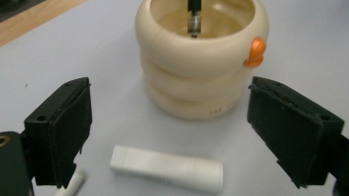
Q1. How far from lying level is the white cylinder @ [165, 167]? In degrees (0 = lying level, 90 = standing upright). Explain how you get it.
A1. Ends: right [223, 179]; left [112, 155]
Axis, left to right (right, down, forward): [0.99, 0.15, -0.06]
Up: [0.03, -0.52, -0.85]
Result: 0 deg

